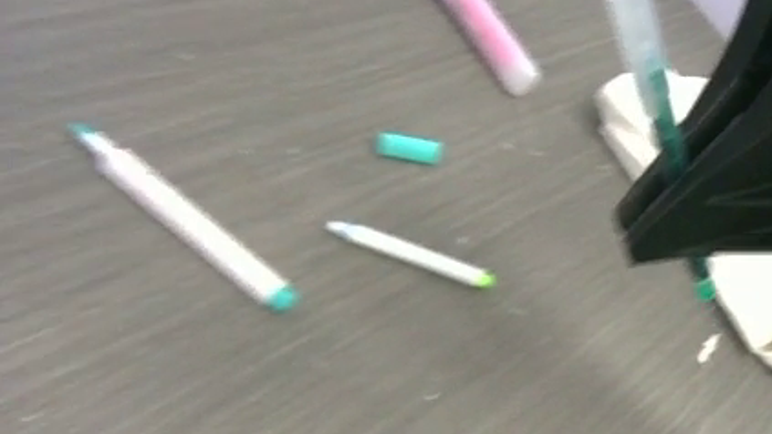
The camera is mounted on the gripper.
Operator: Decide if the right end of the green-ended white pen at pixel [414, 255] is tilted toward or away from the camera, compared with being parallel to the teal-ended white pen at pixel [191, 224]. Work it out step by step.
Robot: Ends: right [494, 284]; left [327, 223]
Axis, left to right (right, down, forward): [0.94, 0.34, 0.03]
Other ends: right [291, 308]; left [70, 125]
Other axis, left to right: [0.70, 0.66, -0.29]
Result: Away from the camera
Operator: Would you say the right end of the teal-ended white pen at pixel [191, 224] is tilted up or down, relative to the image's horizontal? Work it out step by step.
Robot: Ends: right [291, 308]; left [70, 125]
Result: Down
